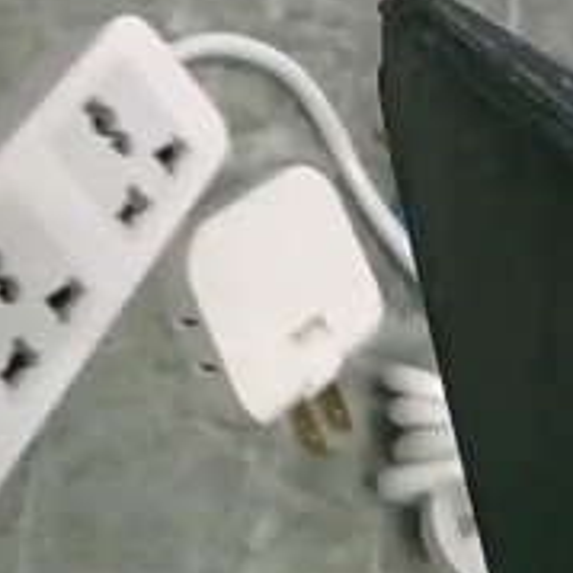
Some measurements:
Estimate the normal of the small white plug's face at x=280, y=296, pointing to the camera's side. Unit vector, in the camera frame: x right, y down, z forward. [0.69, -0.07, -0.72]
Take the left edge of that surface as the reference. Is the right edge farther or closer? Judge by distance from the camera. Farther
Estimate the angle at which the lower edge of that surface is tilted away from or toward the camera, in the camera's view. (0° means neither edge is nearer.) Toward by 5 degrees
